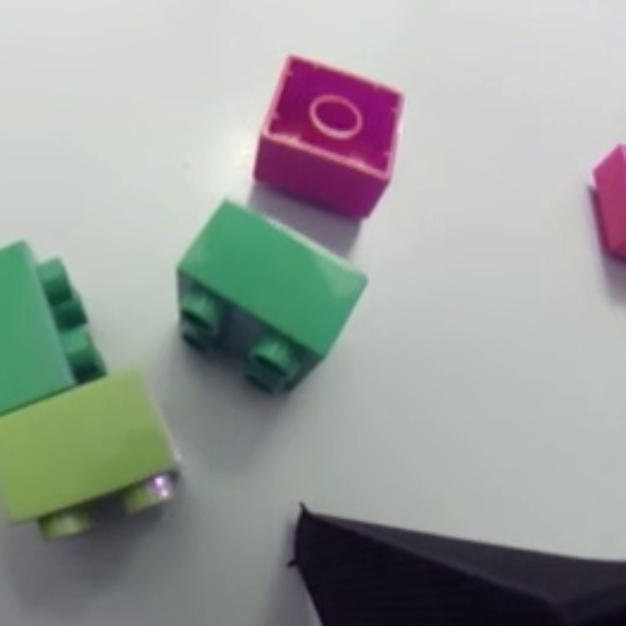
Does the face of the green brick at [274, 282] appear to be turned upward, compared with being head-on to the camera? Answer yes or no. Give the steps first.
Normal (right, down, forward): (0.22, -0.32, -0.92)
Result: Yes
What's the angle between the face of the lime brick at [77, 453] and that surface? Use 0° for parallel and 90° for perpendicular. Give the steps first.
Normal (right, down, forward): (0.23, -0.34, -0.91)
Other normal: (0.22, -0.32, -0.92)
Result: 1 degree
